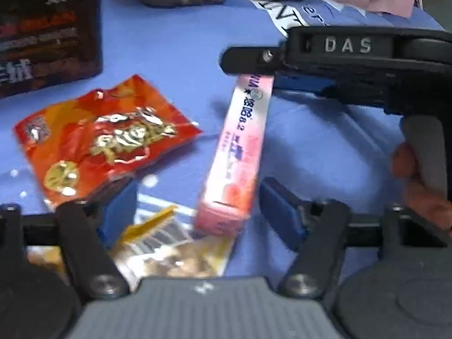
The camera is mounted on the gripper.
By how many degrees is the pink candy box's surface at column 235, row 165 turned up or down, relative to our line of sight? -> Up by 34 degrees.
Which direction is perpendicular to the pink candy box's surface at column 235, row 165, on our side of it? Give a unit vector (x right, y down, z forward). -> x=0.18, y=-0.53, z=-0.83
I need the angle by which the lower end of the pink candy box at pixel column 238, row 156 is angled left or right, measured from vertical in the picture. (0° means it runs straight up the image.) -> Left by 14 degrees.
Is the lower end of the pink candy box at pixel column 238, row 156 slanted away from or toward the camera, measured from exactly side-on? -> Toward the camera.
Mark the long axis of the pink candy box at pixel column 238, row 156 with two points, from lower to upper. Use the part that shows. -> column 216, row 238 and column 258, row 72
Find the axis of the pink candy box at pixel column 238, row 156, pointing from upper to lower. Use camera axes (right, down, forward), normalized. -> x=-0.22, y=0.80, z=-0.57
